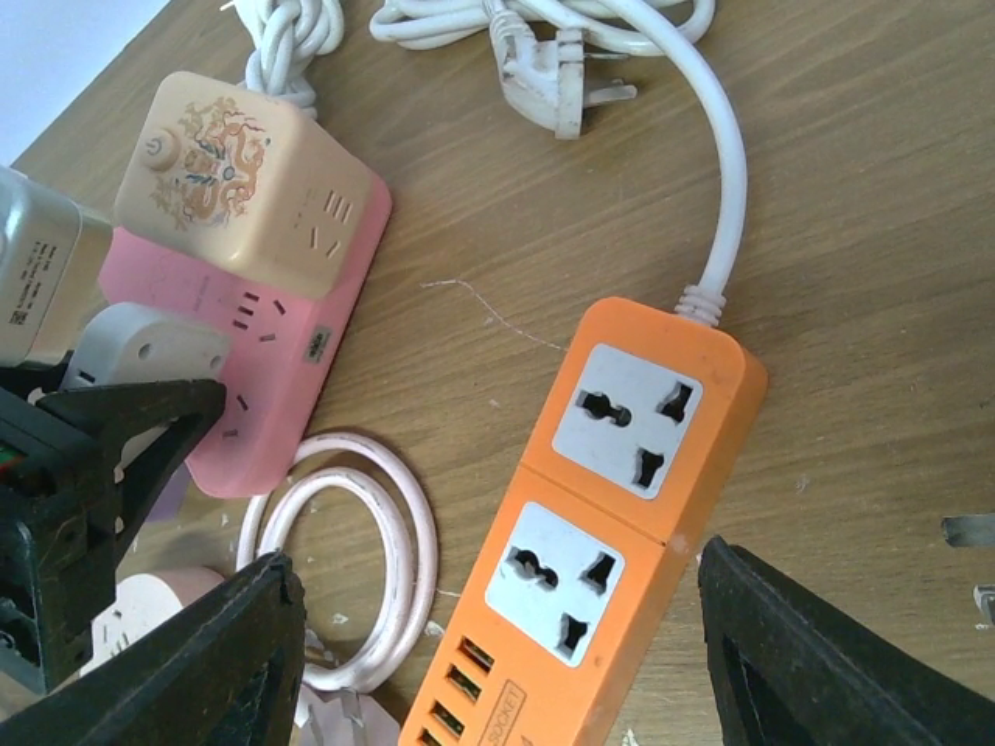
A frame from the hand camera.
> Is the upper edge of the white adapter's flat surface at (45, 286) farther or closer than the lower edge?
Closer.
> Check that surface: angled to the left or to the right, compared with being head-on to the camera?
Right.
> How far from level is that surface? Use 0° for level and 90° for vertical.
71°.
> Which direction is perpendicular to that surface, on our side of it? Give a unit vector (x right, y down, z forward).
(0.87, 0.41, -0.26)
